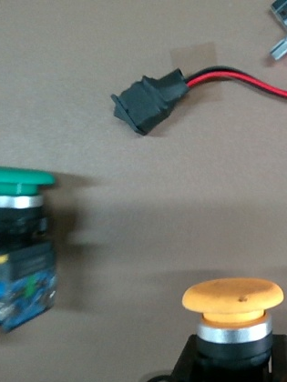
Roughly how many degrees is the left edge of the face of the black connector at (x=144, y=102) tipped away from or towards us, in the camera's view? 19° away.
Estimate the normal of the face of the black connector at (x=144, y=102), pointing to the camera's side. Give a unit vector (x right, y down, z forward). (-0.34, 0.05, -0.94)
